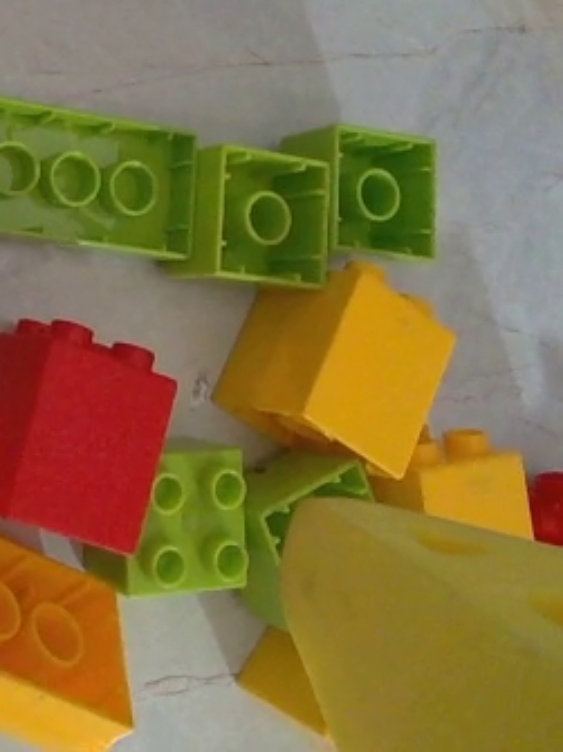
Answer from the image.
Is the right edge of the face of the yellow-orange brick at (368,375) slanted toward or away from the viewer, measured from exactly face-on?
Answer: Away from the viewer
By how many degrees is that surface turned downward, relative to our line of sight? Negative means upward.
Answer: 4
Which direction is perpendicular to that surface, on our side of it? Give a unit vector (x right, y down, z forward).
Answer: [0.66, 0.05, -0.75]
